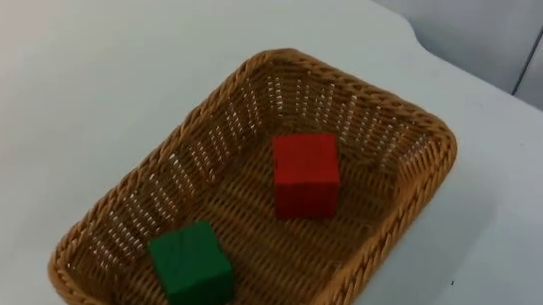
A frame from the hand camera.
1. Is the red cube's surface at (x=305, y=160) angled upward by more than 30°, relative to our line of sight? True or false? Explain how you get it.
Normal (right, down, forward): [-0.02, -0.64, -0.77]
Result: True.
